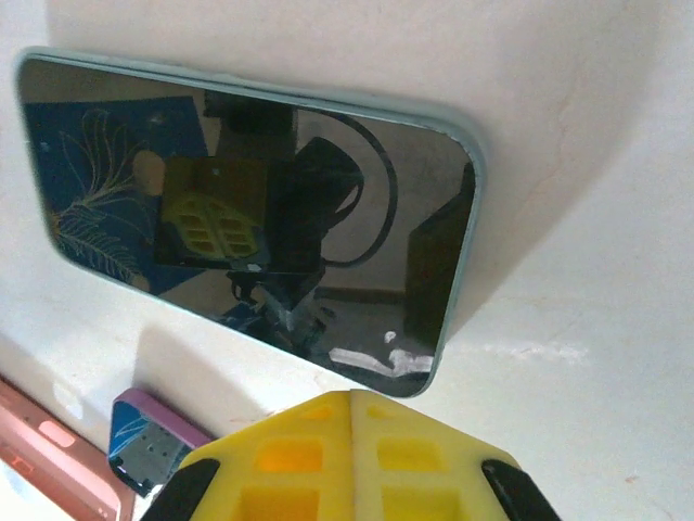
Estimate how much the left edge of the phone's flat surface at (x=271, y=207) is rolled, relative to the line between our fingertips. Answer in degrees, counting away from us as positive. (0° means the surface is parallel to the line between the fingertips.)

22

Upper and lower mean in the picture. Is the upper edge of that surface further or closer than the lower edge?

Closer

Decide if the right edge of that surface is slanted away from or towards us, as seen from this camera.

Towards

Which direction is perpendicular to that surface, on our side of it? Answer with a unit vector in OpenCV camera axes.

[-0.39, 0.35, -0.85]

